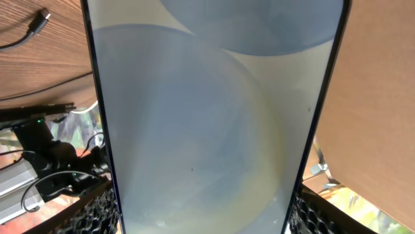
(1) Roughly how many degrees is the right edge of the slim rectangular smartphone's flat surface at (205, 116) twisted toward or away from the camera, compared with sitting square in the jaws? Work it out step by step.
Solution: Normal (right, down, forward): x=-0.04, y=0.36, z=-0.93
Line between the fingertips: x=1.00, y=0.01, z=0.00
Result: toward the camera by 2°
